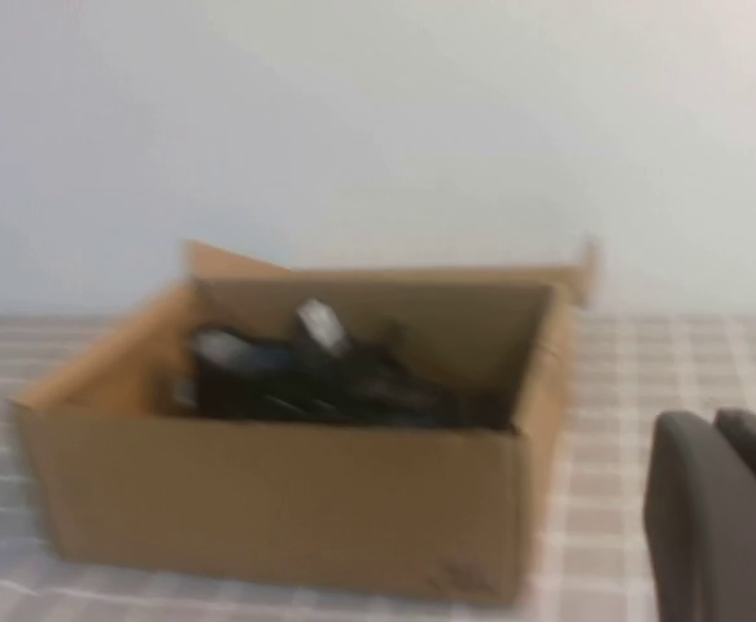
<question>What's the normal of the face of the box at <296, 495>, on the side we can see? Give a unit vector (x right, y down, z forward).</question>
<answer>x=-0.23, y=0.43, z=-0.87</answer>
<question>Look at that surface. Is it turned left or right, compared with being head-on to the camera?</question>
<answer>Left</answer>
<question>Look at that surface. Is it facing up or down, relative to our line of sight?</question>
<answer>Down</answer>
